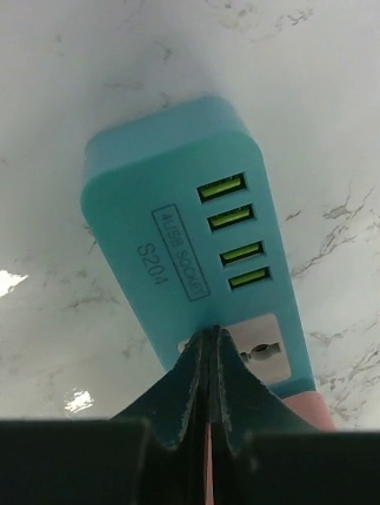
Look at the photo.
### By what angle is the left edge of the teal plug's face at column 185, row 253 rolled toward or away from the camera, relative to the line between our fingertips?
15 degrees toward the camera

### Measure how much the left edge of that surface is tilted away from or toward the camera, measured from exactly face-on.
13 degrees toward the camera

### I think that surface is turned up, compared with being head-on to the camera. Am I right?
nope

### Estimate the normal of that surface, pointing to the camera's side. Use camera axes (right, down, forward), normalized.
(0.21, 0.48, -0.85)

